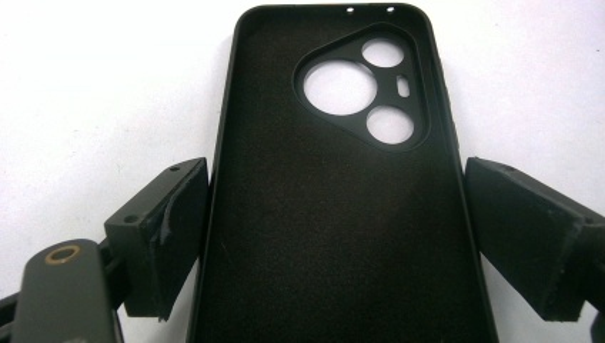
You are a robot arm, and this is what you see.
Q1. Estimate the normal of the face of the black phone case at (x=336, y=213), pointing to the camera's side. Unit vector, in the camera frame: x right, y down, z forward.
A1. (-0.01, -0.45, -0.89)

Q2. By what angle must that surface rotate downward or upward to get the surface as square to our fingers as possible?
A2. turn it 44° down

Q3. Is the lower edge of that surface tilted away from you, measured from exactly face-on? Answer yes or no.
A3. no

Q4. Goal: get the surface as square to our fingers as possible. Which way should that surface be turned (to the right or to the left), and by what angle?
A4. turn it 1° right

